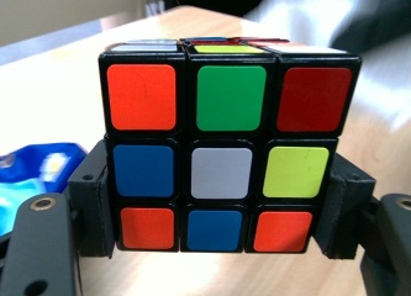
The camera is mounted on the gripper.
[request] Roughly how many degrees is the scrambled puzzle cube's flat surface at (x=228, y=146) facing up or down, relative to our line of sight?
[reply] down by 23°
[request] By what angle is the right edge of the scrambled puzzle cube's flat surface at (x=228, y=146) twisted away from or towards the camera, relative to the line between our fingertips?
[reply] towards the camera by 2°
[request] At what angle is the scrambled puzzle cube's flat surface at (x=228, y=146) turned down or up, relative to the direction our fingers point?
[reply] down by 6°
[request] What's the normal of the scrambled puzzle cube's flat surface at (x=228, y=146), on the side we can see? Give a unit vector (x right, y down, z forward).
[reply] [0.06, 0.40, -0.91]
